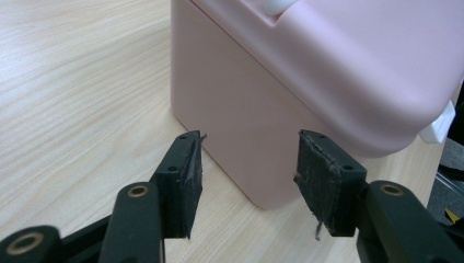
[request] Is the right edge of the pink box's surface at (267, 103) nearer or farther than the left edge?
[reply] Nearer.
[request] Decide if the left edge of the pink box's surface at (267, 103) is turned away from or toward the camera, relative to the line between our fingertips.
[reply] Away.
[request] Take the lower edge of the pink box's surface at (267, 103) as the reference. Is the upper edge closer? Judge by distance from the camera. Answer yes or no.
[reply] Yes.
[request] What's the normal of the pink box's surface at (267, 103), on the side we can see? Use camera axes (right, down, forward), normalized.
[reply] (-0.67, 0.51, -0.54)
